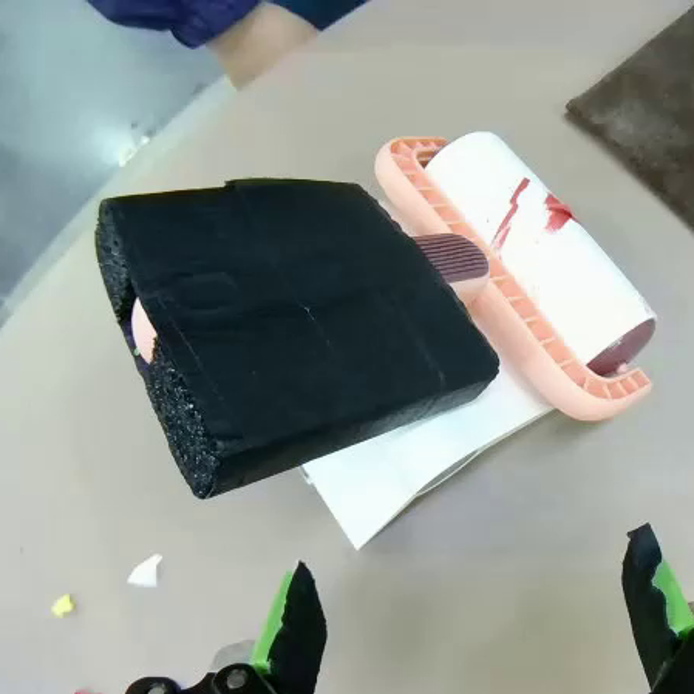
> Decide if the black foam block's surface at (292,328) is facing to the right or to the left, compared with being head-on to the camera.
right
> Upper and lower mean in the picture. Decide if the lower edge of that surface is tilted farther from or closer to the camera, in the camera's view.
closer
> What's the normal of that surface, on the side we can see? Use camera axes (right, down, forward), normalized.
(0.41, -0.54, -0.74)
